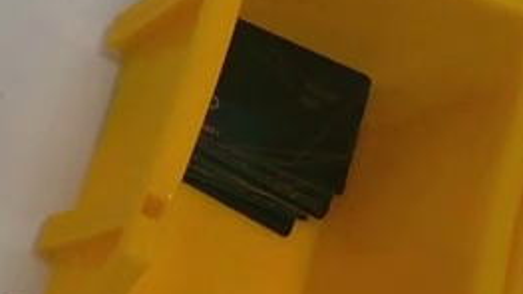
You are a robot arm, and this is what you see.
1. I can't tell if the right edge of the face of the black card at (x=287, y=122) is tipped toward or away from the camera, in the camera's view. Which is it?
away from the camera
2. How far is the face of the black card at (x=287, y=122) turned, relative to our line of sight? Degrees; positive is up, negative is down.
14
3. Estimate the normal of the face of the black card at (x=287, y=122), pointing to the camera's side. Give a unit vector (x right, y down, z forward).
[0.55, -0.18, -0.82]
